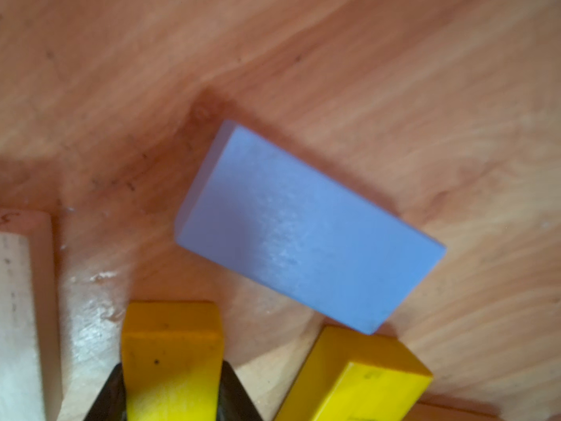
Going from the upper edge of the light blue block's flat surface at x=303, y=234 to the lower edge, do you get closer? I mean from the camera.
no

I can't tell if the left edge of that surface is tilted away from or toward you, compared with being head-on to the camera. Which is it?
toward

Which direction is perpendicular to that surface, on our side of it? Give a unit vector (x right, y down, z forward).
x=0.36, y=0.34, z=-0.87

